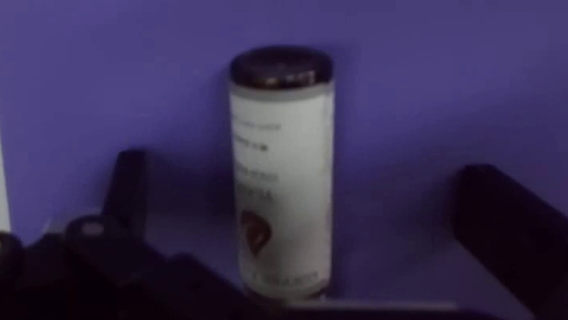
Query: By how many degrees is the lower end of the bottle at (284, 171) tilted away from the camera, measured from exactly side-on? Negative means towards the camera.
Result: 30
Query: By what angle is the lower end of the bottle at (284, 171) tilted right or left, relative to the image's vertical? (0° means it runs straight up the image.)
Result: 1 degree left
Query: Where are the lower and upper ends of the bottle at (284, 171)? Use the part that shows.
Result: (283, 302) and (286, 45)
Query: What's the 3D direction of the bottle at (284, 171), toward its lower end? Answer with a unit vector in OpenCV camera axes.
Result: (-0.02, 0.89, 0.45)
